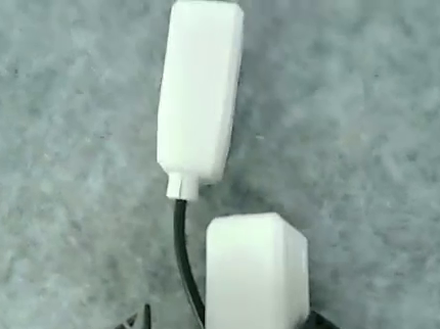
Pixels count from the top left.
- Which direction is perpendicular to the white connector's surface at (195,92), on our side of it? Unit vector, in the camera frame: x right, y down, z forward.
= (-0.09, -0.19, -0.98)
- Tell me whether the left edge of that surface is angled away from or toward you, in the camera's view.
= away
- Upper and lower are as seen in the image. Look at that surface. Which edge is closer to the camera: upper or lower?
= lower
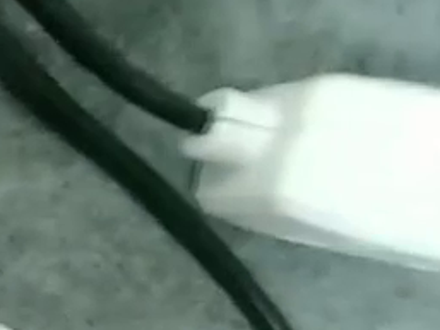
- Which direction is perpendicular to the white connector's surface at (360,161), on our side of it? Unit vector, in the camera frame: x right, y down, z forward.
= (0.37, 0.03, -0.93)
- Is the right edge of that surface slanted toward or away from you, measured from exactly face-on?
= away
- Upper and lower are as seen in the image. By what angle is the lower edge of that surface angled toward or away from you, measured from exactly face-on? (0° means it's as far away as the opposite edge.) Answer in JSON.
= {"direction": "away", "degrees": 3}
